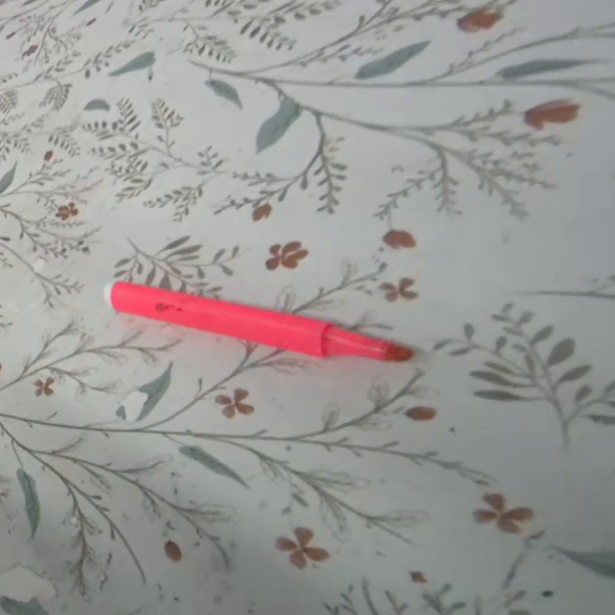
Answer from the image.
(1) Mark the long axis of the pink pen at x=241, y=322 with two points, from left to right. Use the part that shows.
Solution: x=106, y=293 and x=411, y=357
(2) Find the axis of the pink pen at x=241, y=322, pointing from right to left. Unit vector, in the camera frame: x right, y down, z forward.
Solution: [-0.92, -0.17, 0.36]
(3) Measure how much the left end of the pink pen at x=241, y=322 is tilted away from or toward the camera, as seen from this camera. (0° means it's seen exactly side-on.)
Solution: 25° away.
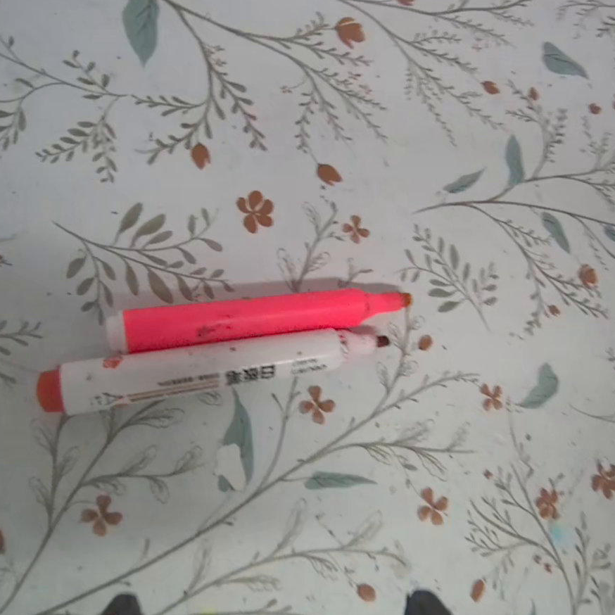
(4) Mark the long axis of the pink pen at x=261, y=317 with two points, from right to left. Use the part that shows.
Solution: x=411, y=298 and x=107, y=335
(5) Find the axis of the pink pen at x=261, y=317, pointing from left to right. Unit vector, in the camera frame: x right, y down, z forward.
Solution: [0.92, -0.10, 0.37]
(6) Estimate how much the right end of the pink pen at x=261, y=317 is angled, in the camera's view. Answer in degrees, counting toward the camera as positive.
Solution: -18
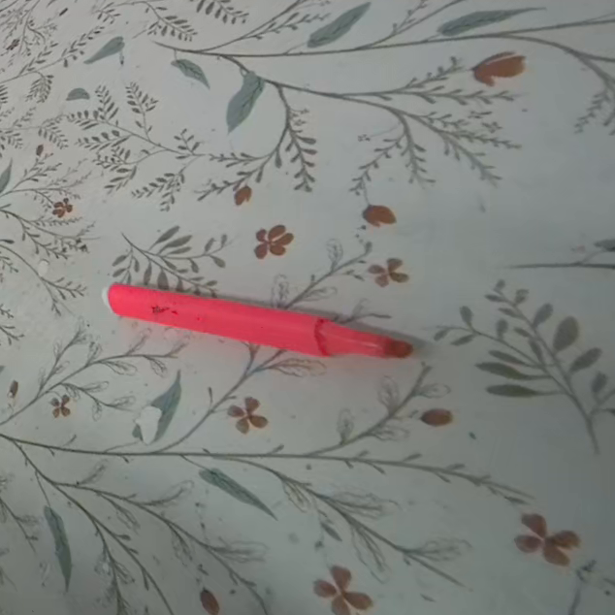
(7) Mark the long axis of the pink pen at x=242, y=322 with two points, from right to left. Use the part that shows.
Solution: x=411, y=353 and x=106, y=297
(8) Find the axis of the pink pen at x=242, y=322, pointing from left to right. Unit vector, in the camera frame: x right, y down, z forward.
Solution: [0.89, 0.07, -0.45]
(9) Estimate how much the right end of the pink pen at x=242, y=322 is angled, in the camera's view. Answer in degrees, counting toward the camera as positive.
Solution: 30
